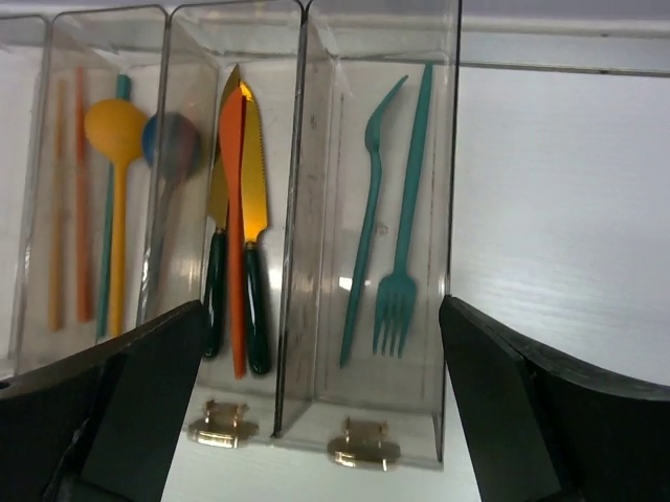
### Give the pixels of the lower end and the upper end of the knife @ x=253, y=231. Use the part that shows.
x=256, y=374 and x=251, y=82

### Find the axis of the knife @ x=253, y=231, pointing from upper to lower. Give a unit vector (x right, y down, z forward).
x=0.04, y=0.99, z=-0.11

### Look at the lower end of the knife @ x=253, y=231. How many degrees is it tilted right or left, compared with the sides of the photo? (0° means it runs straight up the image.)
1 degree right

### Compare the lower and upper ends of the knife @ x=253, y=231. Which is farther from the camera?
upper

